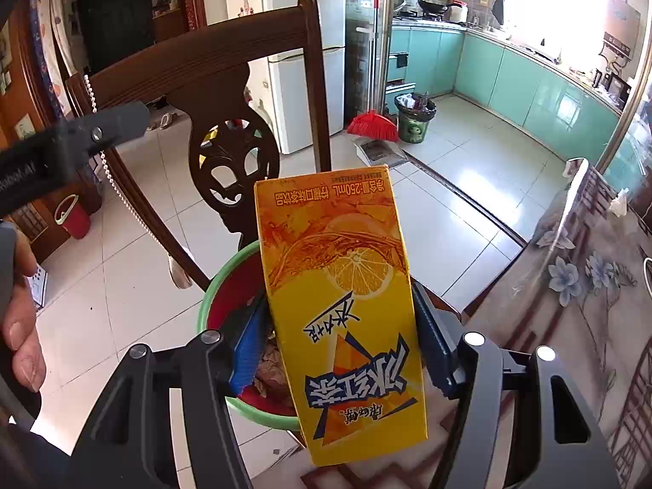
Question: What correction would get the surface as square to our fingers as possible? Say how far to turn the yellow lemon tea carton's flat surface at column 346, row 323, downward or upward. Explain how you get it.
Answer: Normal (right, down, forward): x=0.00, y=-0.13, z=-0.99
Fingers: x=0.05, y=-0.34, z=0.94
Result: Turn it 27 degrees down.

